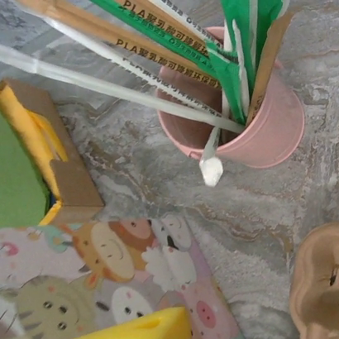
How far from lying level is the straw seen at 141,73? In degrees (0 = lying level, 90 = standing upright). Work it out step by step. Ends: right 218,117; left 43,15
Axis, left to right (right, down, forward): x=0.88, y=0.39, z=0.29
Up: x=-0.60, y=-0.10, z=-0.79
Result: 53 degrees
